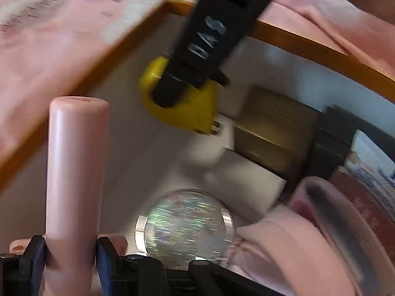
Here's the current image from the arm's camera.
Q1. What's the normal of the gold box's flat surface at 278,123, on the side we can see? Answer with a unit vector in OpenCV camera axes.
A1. x=-0.16, y=-0.52, z=-0.84

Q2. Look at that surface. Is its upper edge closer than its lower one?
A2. no

